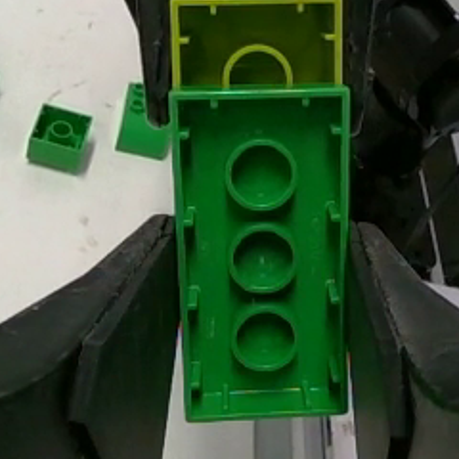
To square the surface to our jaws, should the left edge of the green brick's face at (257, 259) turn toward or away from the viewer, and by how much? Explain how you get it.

Normal (right, down, forward): x=-0.02, y=0.23, z=-0.97
Line between the fingertips: x=1.00, y=0.01, z=-0.09
Result: Turn it 4° away from the viewer.

